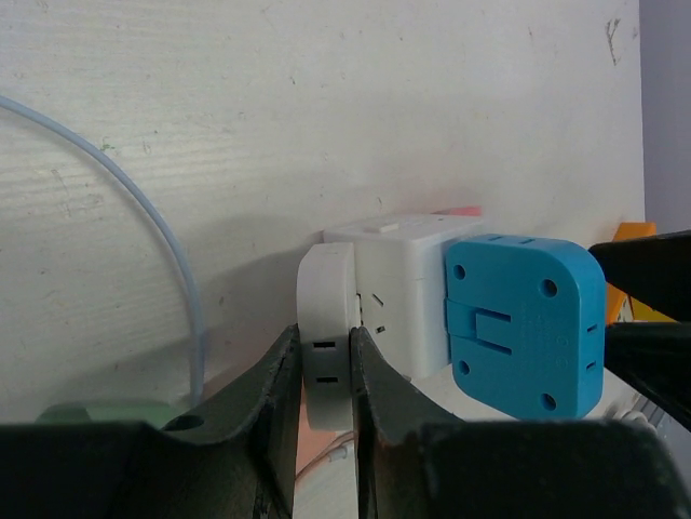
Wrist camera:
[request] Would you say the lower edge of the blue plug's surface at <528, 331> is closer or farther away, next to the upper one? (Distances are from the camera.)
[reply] Farther away
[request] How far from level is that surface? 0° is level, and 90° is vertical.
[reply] 84 degrees
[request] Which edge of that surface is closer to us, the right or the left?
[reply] Right
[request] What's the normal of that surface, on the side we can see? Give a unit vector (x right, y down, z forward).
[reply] [-0.83, 0.19, -0.53]
